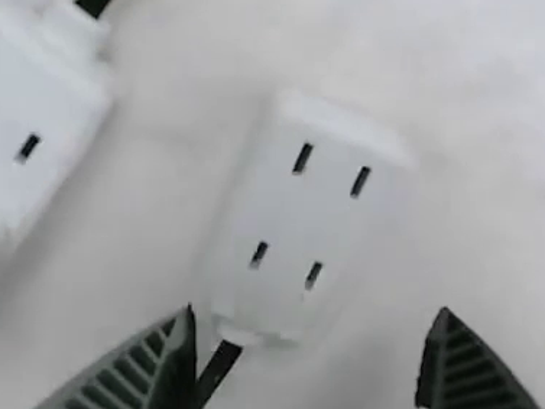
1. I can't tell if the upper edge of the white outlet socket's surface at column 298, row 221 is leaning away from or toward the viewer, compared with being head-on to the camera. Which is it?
Toward the viewer.
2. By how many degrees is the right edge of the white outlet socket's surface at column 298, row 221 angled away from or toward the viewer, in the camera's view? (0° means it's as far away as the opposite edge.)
7 degrees away from the viewer.
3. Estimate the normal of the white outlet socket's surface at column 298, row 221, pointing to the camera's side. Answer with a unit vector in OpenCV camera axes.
[0.08, 0.48, -0.87]
